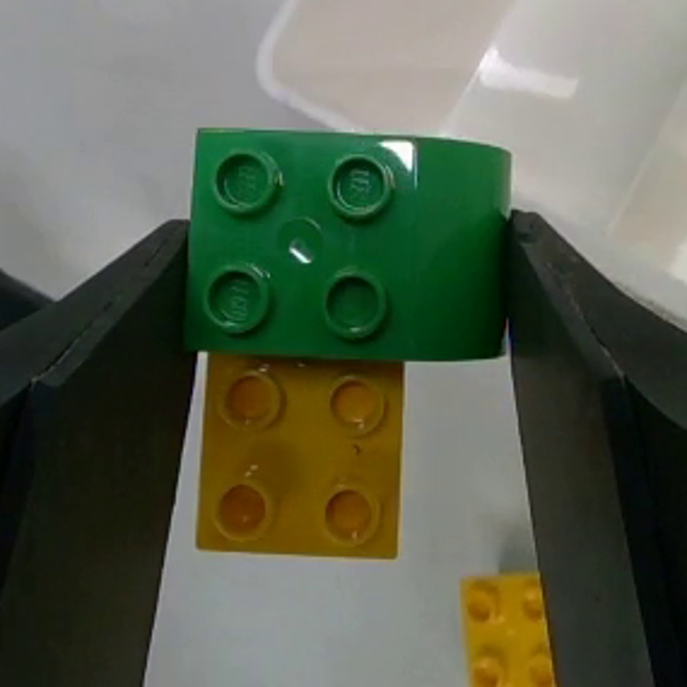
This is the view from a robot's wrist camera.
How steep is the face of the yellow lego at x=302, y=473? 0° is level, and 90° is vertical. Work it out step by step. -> Normal (right, down, forward): [0.04, 0.22, -0.98]
Up: [-0.52, -0.14, -0.84]
Result: 40 degrees
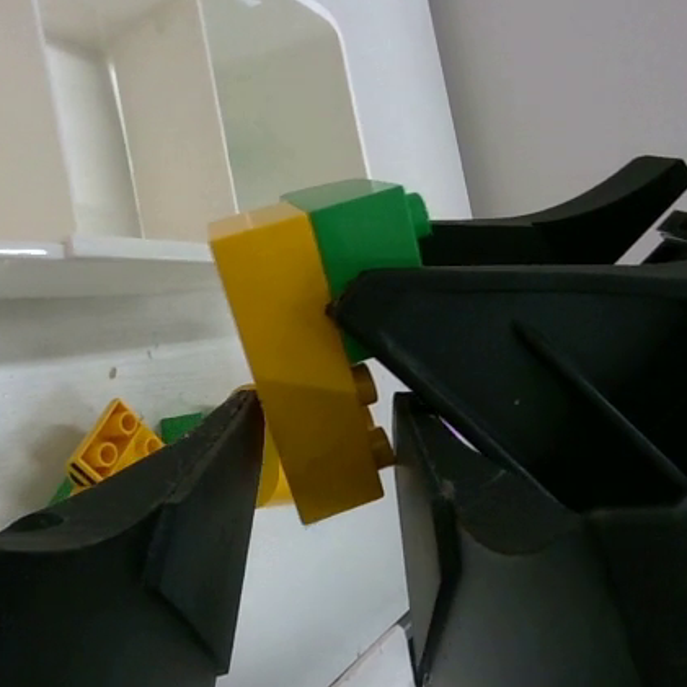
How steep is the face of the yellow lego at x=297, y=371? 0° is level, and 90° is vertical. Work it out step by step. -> Normal (right, down, forward): [0.13, 0.27, -0.95]
Up: [0.84, -0.18, -0.52]
Result: 56 degrees
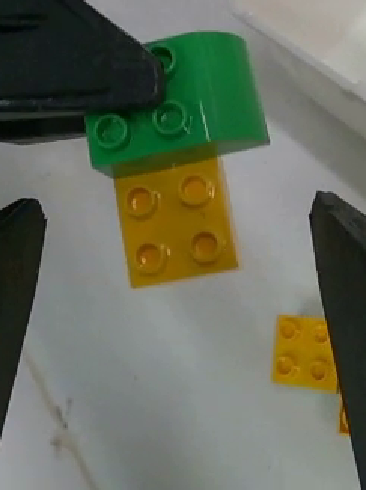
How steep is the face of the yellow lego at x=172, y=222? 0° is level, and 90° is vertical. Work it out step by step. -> Normal (right, down, forward): [-0.19, 0.10, -0.98]
Up: [-0.45, -0.25, -0.86]
Result: 26 degrees
